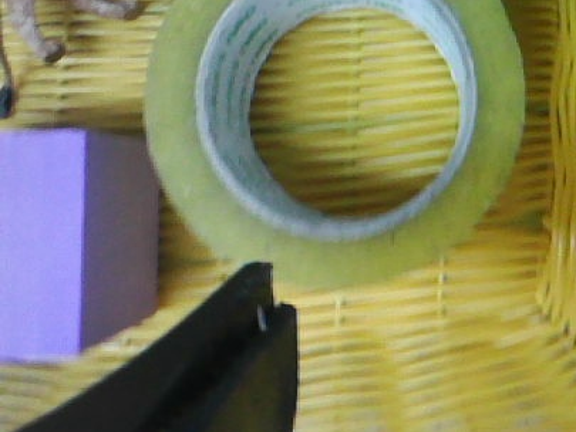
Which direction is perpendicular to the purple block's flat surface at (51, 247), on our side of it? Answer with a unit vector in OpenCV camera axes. (0.00, 0.02, -1.00)
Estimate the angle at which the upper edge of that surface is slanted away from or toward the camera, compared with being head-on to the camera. toward the camera by 3 degrees
